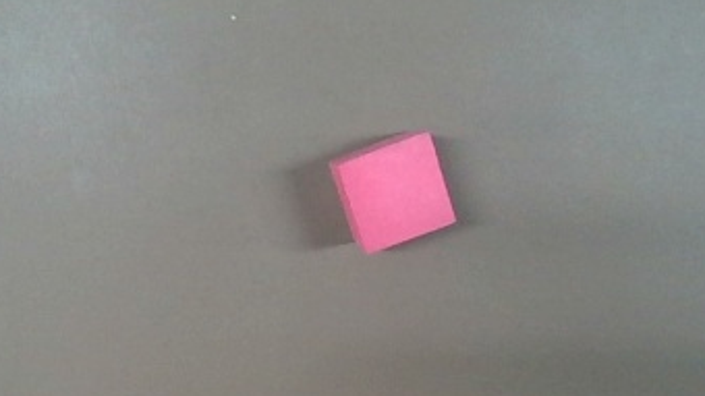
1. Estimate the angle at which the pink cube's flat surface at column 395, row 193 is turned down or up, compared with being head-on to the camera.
4° down
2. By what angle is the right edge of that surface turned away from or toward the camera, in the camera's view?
8° away
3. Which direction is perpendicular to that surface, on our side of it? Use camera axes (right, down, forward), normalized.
x=0.09, y=0.07, z=-0.99
